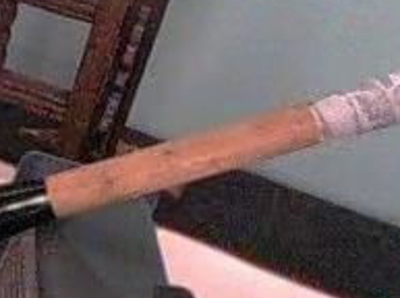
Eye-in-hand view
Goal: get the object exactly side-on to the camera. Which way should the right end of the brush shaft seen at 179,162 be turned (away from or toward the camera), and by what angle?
Turn it toward the camera by 2 deg.
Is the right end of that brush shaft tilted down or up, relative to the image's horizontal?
Up.
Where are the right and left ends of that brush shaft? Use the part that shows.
318,122 and 49,199
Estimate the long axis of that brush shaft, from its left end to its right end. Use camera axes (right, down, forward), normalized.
[0.95, -0.30, 0.06]
